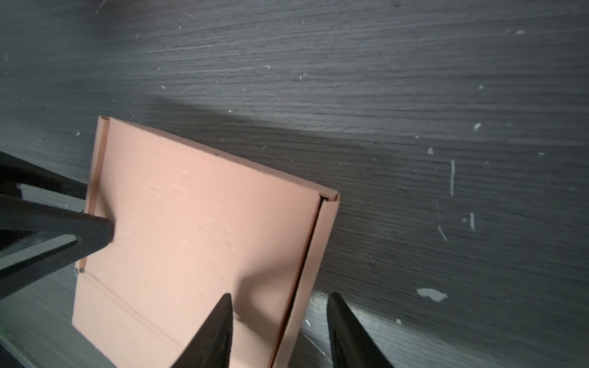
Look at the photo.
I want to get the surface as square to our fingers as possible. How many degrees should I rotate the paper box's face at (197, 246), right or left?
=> Turn it right by 24°
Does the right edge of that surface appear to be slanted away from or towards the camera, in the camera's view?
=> Towards the camera
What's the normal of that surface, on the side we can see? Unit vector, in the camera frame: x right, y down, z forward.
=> x=-0.30, y=0.00, z=-0.95
